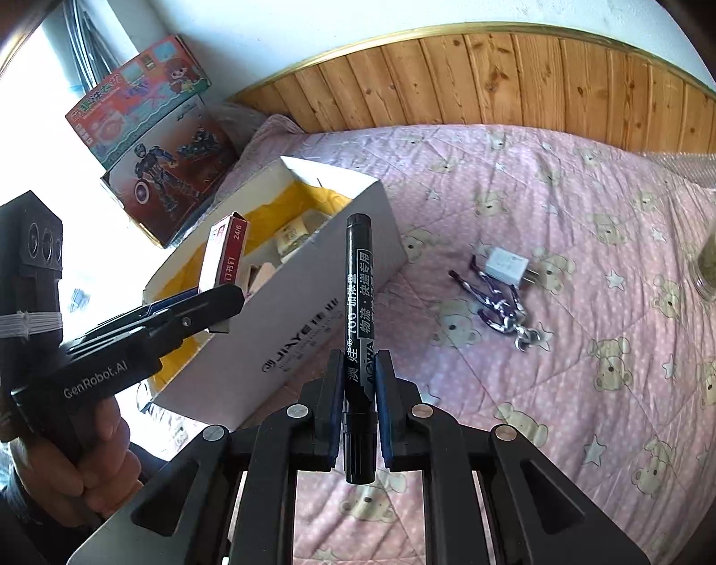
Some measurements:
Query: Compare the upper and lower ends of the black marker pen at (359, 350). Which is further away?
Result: the upper end
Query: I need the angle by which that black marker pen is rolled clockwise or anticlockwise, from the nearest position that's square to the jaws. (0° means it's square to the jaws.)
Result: 0°
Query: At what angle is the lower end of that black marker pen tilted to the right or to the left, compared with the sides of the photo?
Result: 0°
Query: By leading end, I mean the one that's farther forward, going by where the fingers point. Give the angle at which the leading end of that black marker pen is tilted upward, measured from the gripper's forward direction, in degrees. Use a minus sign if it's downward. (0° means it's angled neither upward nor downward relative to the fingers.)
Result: 51
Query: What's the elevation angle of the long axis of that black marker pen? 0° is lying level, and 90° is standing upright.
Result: 12°
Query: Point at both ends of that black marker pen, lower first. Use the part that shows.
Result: (358, 484) and (359, 213)
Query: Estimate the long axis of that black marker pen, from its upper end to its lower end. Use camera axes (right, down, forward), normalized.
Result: (0.00, 0.91, -0.42)
